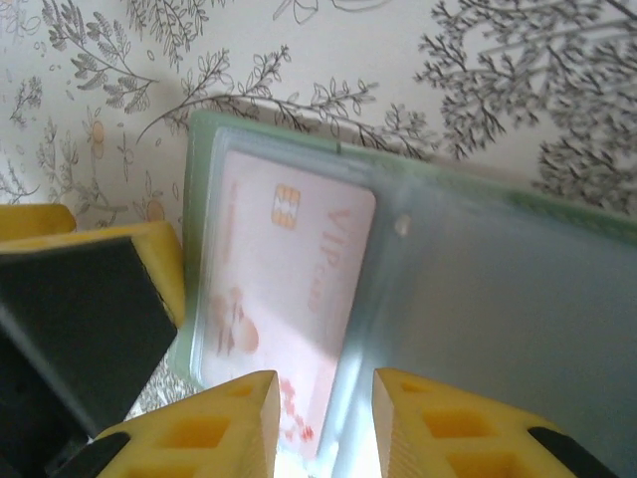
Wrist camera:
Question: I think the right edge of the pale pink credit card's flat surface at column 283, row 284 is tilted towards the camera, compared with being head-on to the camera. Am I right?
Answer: yes

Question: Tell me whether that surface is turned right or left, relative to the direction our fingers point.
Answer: left

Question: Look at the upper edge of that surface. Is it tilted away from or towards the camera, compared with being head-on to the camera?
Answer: towards the camera

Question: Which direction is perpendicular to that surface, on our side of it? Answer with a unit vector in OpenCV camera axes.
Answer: (-0.58, 0.12, -0.81)

